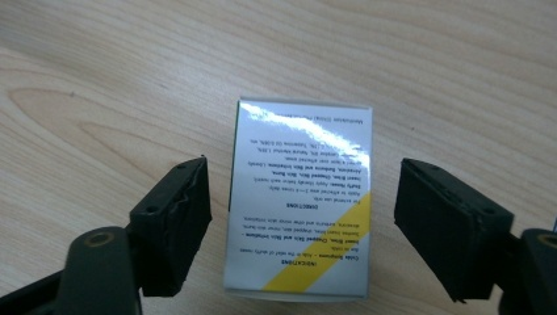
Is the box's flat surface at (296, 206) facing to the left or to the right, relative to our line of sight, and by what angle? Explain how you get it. Normal (right, down, forward): x=0.02, y=-0.12, z=-0.99
Result: Right by 5°
